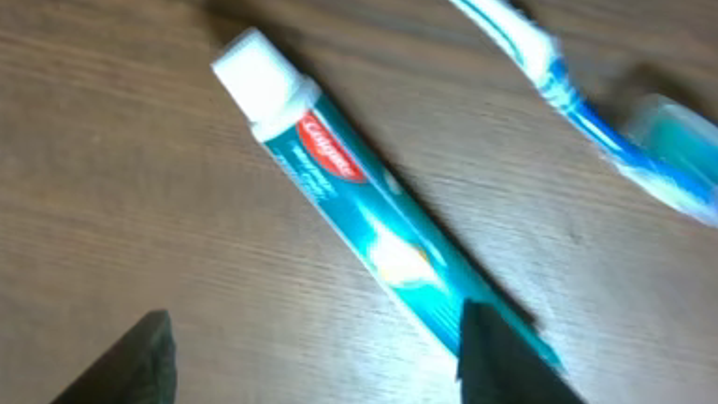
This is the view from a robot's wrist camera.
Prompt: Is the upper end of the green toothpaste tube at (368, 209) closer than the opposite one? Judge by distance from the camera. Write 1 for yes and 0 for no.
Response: 1

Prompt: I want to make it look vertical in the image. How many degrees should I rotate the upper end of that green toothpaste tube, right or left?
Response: turn it right by 40 deg

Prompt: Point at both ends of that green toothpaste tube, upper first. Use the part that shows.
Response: (231, 44) and (524, 395)

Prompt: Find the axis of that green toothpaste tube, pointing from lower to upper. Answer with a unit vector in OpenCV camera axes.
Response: (-0.58, -0.69, -0.44)

